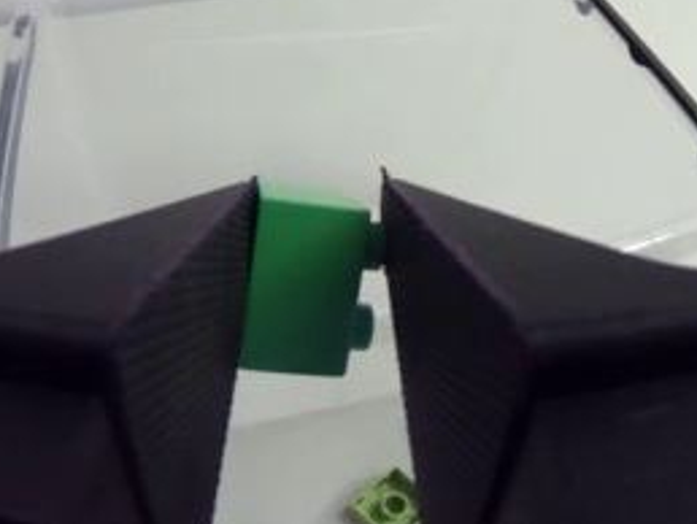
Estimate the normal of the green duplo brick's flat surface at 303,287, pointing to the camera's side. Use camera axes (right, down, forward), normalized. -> (0.11, 0.34, -0.93)
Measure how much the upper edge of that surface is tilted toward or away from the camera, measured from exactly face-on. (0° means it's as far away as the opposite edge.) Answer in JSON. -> {"direction": "toward", "degrees": 22}
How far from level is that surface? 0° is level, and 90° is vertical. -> 51°
